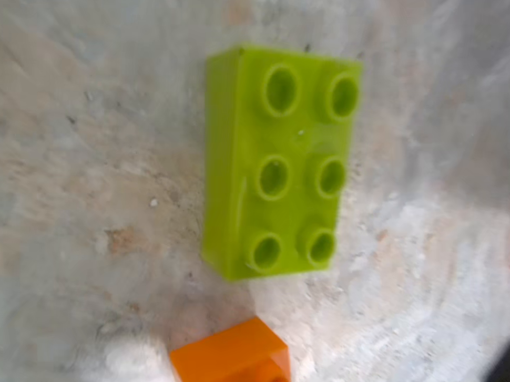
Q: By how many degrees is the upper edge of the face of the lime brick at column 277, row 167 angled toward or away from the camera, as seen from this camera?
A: 4° toward the camera.
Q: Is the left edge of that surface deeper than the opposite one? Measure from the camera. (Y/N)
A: N
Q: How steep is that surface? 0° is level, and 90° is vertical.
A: 5°.
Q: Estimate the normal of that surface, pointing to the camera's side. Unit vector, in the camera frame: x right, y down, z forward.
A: [0.41, 0.12, -0.90]
